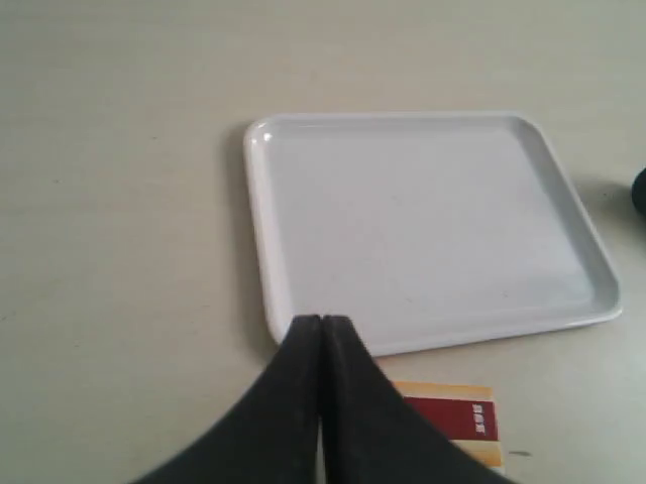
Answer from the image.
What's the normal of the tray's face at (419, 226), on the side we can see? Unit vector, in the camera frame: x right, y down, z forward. x=0.20, y=-0.49, z=-0.85
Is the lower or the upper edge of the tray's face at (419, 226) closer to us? the lower edge
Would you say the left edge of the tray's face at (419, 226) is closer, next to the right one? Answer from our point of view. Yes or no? yes
